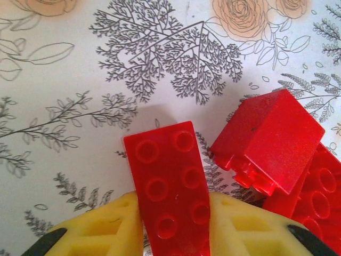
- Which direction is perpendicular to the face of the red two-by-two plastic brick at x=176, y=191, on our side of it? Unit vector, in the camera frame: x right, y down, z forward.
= x=0.13, y=-0.02, z=-0.99
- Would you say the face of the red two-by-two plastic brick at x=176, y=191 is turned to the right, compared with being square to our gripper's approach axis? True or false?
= true
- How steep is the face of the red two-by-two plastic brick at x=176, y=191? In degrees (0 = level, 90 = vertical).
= 9 deg
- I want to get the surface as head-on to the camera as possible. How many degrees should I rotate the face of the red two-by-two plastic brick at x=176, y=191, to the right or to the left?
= turn it 9 deg left
